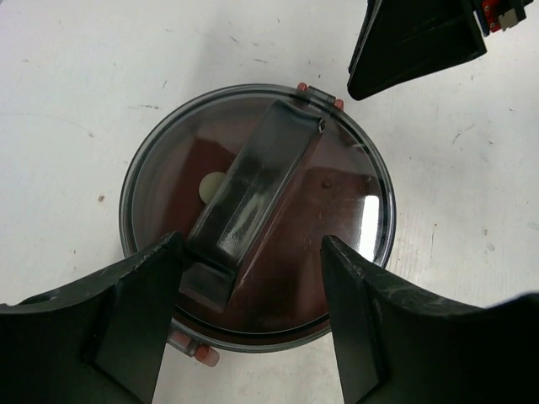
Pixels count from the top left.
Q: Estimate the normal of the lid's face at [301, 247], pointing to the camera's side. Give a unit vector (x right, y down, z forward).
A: [-0.02, -0.26, -0.96]
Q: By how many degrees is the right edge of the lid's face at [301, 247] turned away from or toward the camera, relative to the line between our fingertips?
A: toward the camera by 2°
